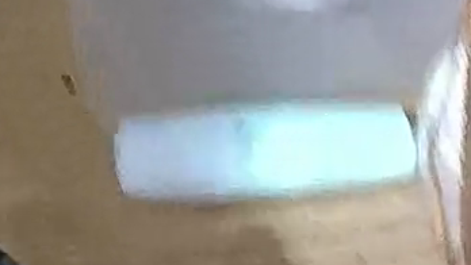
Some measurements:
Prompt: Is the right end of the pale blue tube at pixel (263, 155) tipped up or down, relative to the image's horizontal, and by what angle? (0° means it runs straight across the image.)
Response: 5° up

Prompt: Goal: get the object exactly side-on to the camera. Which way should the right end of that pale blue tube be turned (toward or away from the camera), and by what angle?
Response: turn it 8° toward the camera

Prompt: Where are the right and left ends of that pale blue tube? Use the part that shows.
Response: (415, 141) and (111, 166)

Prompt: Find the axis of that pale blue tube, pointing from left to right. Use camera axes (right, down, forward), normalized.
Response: [0.99, -0.08, 0.10]

